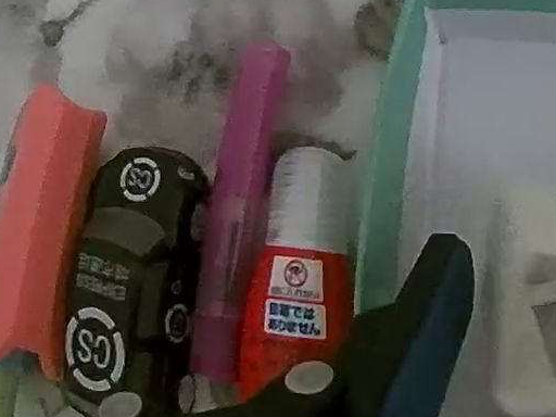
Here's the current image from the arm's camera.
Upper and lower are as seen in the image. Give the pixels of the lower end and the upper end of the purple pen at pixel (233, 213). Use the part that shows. (213, 386) and (269, 42)
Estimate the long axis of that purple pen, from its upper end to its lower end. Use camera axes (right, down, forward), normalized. [-0.18, 0.97, -0.14]
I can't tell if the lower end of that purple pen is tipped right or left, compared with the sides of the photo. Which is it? Left
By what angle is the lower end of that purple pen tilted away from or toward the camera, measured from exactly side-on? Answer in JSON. {"direction": "toward", "degrees": 7}
